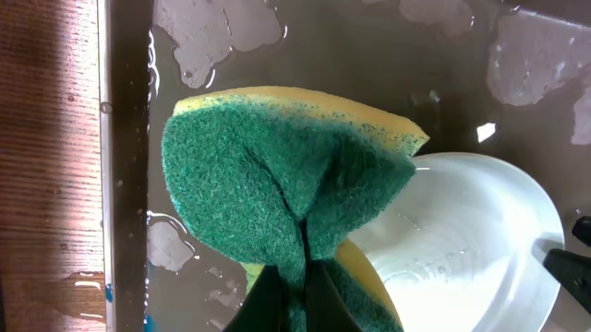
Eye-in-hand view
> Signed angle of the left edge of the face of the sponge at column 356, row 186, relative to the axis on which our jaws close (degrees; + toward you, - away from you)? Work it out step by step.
Normal (right, down, forward): x=0.07, y=0.08, z=-0.99
Line between the fingertips: x=1.00, y=0.01, z=0.00
Result: 4
